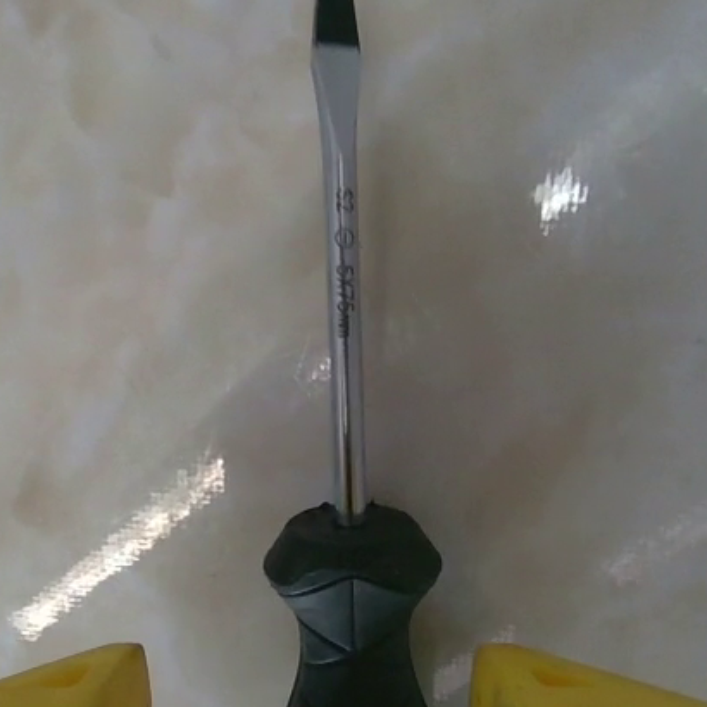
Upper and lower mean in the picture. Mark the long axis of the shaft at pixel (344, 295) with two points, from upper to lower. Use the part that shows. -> (336, 41) and (351, 523)
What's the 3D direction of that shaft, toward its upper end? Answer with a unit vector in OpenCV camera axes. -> [-0.03, -1.00, -0.05]
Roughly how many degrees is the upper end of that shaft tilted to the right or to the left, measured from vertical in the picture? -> to the left by 2 degrees
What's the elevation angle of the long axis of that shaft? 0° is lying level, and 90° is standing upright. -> 4 degrees
